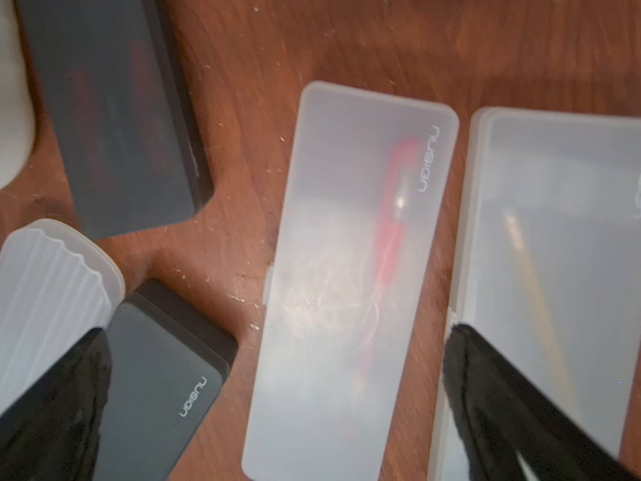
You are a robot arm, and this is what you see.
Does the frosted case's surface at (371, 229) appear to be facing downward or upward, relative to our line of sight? down
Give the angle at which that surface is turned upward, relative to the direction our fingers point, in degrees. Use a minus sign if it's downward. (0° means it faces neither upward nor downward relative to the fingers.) 16
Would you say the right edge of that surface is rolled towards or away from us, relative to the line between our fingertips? towards
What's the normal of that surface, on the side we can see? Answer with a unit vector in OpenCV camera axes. [-0.11, 0.42, -0.90]
